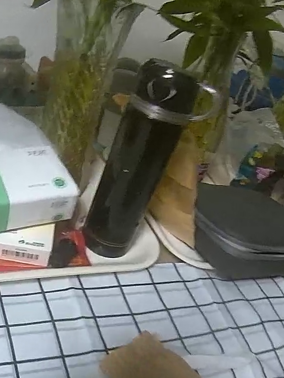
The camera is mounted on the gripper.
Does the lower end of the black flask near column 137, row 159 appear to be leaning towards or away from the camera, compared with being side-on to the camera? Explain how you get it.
Ends: lower column 97, row 254; upper column 177, row 65
Axis, upper to lower (right, down, forward): [-0.38, 0.81, 0.45]
Result: away from the camera
